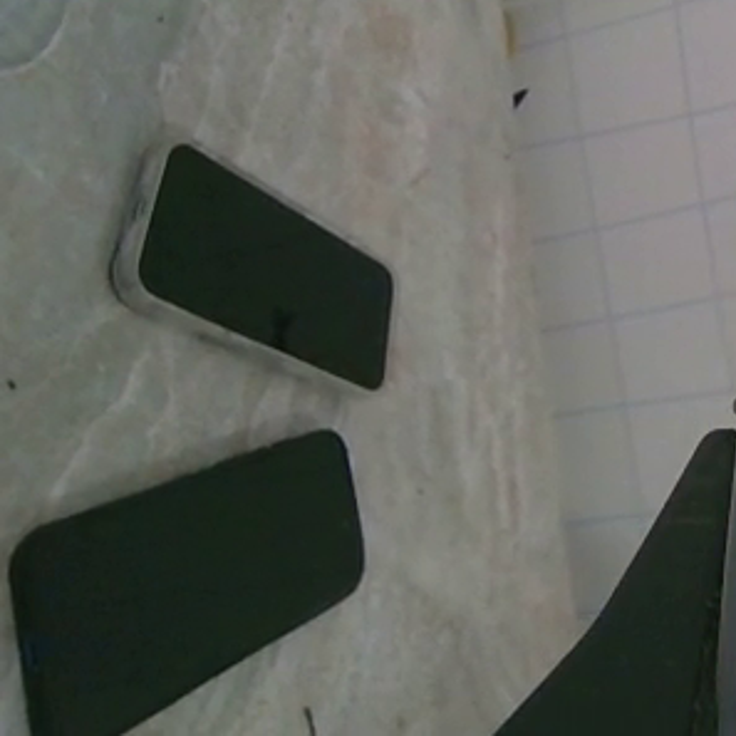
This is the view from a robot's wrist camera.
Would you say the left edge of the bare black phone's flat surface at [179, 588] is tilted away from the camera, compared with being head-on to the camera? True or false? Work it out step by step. Normal (right, down, forward): [0.76, -0.17, -0.62]
Result: false
